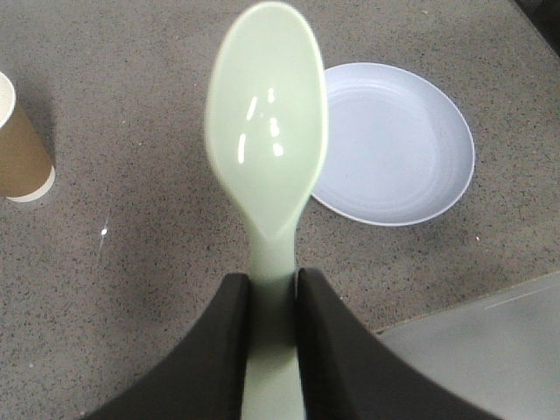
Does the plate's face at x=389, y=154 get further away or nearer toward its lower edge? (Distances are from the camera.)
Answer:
Nearer
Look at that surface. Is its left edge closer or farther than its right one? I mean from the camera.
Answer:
Closer
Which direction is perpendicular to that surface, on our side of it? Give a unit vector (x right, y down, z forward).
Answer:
[0.11, -0.39, -0.91]
